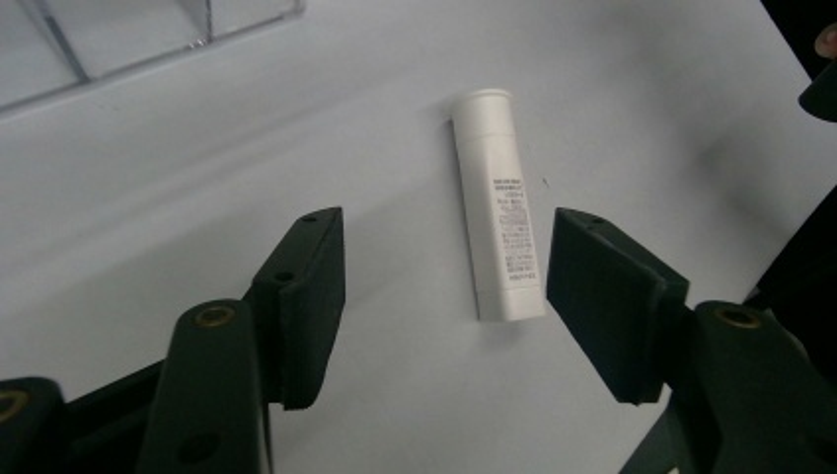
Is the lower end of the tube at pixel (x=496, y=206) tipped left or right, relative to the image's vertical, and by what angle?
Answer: 8 degrees right
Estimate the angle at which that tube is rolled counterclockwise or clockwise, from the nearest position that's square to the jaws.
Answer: 7 degrees counterclockwise
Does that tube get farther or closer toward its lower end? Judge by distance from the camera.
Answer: Closer
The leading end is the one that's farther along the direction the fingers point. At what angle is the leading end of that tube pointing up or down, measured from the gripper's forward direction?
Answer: 61 degrees up
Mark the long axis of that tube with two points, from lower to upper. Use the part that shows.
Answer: (x=512, y=320) and (x=479, y=90)
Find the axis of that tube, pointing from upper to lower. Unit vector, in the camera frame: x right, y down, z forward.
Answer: x=0.10, y=0.98, z=-0.19
